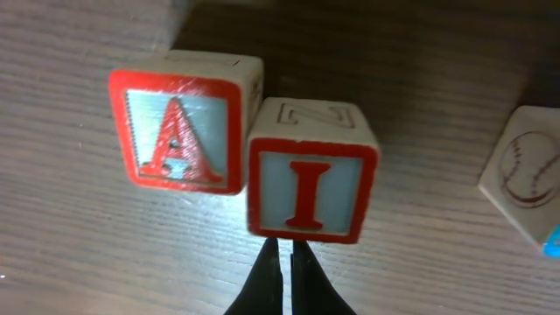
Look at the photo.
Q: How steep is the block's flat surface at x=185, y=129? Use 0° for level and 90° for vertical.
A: 0 degrees
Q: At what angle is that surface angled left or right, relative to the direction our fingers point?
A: left by 5 degrees
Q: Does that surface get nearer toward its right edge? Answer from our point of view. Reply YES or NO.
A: YES
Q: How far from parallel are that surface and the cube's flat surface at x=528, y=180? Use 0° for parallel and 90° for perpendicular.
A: 90 degrees
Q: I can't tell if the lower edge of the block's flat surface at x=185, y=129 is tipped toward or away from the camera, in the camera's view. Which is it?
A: away
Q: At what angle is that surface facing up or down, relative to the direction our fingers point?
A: down by 3 degrees
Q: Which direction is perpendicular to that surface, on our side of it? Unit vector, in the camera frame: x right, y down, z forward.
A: x=-0.09, y=0.46, z=-0.88
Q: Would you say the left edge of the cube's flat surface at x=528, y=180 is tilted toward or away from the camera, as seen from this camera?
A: away
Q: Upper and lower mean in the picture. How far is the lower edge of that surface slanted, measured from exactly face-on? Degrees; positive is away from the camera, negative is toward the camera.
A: -9
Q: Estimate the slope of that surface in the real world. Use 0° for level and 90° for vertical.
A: 89 degrees
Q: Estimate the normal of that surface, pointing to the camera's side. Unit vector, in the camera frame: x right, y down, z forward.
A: x=-0.99, y=-0.12, z=0.04
